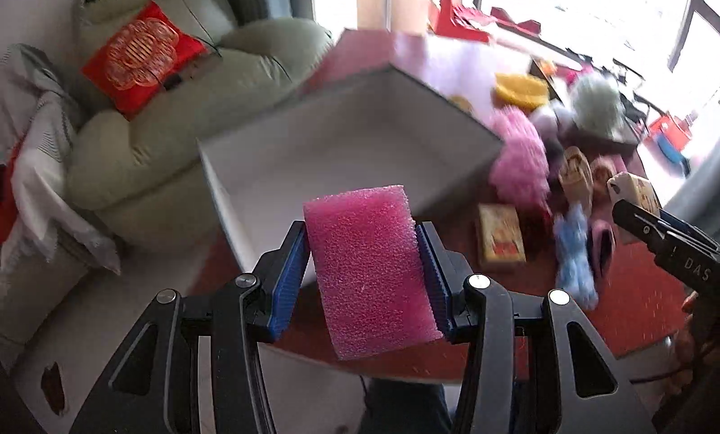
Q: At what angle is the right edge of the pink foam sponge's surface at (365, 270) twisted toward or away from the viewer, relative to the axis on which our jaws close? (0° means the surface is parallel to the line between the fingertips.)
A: away by 1°
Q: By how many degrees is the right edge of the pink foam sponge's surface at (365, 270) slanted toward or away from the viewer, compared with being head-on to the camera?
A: away by 2°
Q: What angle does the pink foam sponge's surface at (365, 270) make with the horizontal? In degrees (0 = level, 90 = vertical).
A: 19°
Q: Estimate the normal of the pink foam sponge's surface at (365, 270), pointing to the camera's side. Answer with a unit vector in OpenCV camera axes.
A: (0.02, -0.20, -0.98)
